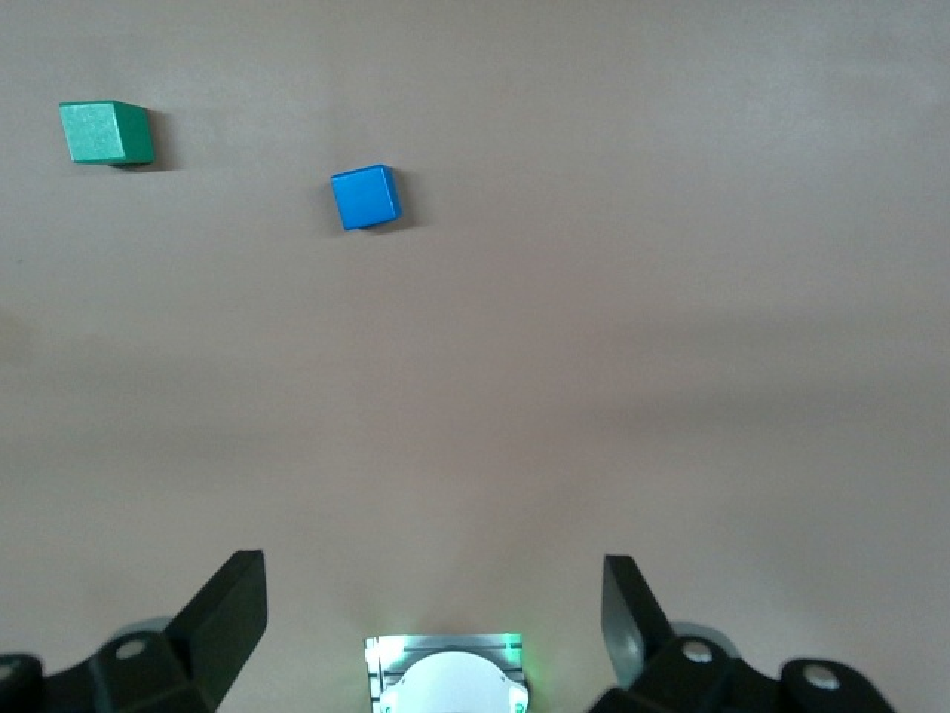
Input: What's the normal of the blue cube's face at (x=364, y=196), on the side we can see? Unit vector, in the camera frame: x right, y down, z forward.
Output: (-0.01, 0.29, -0.96)
